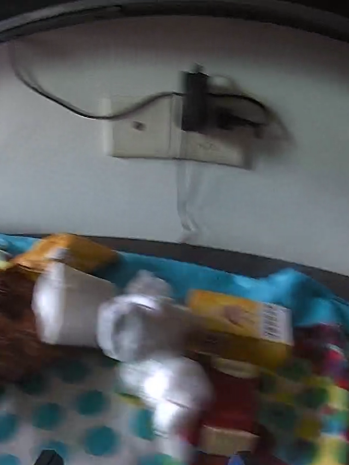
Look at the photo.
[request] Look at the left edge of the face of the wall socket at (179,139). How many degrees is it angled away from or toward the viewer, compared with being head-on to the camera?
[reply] Away from the viewer by 9°.
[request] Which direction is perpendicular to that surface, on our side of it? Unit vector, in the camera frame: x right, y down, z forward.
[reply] [-0.17, 0.35, -0.92]
